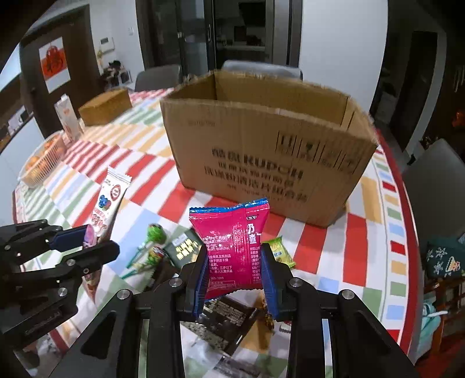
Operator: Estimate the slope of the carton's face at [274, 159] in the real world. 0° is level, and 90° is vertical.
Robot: 88 degrees
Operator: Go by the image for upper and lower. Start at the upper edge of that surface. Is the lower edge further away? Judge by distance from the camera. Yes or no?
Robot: Yes
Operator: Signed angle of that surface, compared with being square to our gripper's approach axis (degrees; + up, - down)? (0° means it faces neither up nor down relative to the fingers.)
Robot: -39
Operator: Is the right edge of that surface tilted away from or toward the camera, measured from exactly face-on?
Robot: Toward
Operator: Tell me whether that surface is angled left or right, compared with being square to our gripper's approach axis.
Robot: Left
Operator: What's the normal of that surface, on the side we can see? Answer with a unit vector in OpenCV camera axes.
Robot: x=-0.38, y=0.72, z=-0.59
